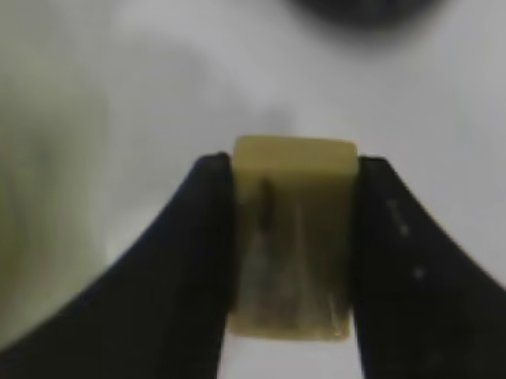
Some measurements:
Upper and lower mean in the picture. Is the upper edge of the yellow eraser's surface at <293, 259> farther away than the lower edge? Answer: No.
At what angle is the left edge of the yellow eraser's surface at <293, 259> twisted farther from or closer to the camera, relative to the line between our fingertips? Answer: Closer to the camera by 2°.
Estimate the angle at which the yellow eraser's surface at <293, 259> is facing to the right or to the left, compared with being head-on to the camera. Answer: To the right by 4°.
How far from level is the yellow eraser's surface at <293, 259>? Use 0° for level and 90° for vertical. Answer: 24°.
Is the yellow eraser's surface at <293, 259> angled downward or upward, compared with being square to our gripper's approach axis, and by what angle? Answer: Upward by 8°.
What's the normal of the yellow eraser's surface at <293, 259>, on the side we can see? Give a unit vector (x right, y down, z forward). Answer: (0.00, 0.45, -0.90)
